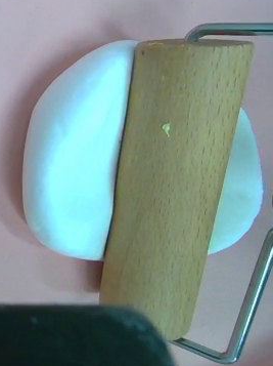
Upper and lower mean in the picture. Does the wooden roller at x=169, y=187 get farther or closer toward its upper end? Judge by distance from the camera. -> Closer.
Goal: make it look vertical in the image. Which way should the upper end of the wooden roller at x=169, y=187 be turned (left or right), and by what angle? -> Turn it left by 11°.
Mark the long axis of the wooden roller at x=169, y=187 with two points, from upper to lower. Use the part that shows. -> x=197, y=40 and x=140, y=329
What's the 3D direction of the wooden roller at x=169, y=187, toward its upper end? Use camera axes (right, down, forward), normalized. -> x=0.15, y=-0.94, z=-0.30
